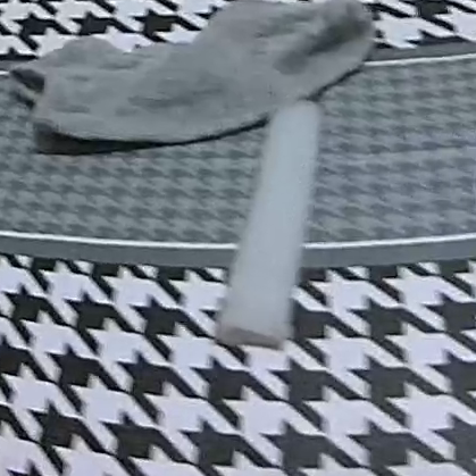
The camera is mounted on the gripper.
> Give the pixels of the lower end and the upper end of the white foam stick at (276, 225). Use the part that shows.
(251, 348) and (299, 99)
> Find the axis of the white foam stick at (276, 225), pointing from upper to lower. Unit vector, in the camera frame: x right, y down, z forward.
x=-0.18, y=0.81, z=-0.56
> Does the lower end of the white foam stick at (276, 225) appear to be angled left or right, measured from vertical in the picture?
Left
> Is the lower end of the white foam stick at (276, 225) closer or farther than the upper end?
Closer
